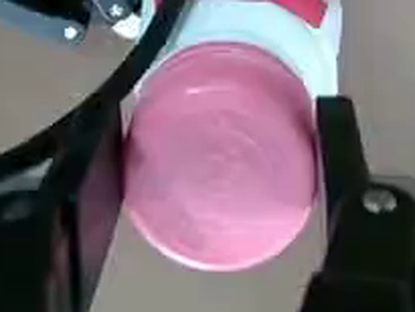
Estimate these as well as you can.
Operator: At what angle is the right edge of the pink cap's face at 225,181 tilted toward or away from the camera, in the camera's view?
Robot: 3° toward the camera
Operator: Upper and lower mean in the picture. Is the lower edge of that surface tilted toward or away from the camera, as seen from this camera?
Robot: Away from the camera
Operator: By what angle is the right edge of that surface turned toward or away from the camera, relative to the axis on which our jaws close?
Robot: 0°
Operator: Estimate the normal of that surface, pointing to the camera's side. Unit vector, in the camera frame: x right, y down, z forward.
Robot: [-0.07, 0.26, -0.96]
